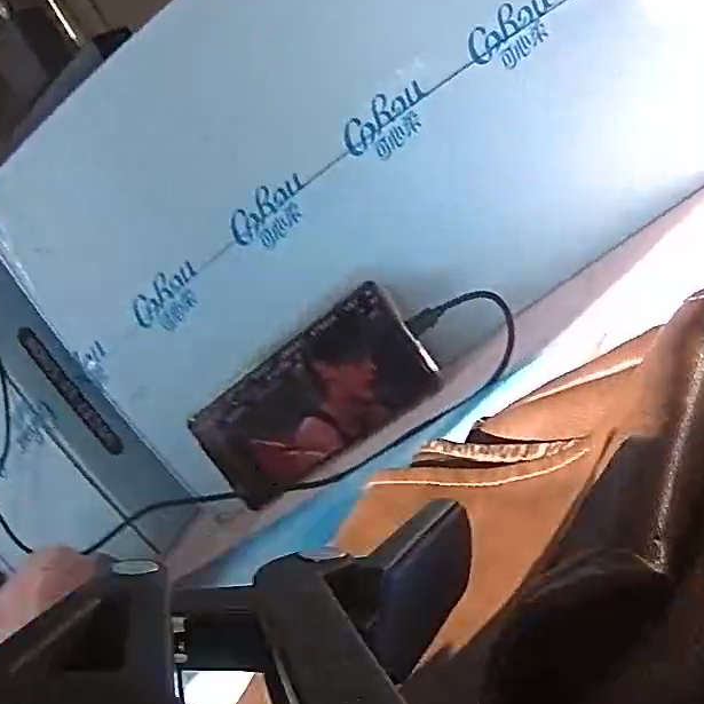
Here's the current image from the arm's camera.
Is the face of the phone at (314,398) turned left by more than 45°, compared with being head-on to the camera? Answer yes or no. No
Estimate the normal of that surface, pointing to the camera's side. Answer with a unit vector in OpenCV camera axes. [-0.30, 0.22, -0.93]
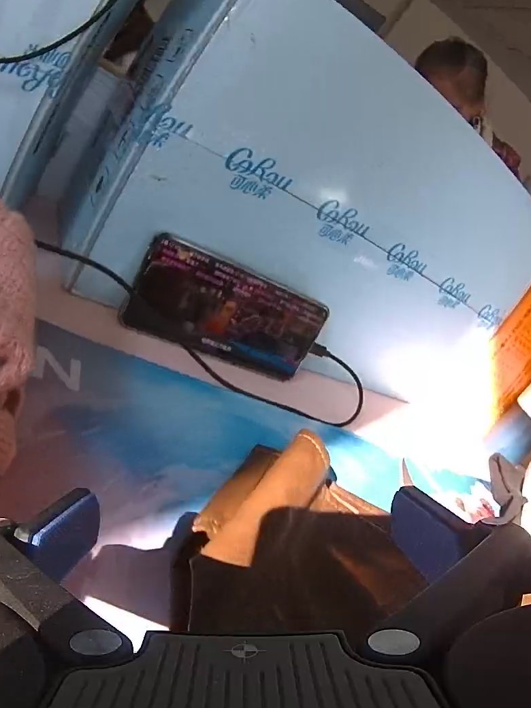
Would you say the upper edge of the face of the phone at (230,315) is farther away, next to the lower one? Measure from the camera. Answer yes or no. No
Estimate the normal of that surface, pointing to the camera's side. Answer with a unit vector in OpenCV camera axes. [0.42, 0.43, -0.80]
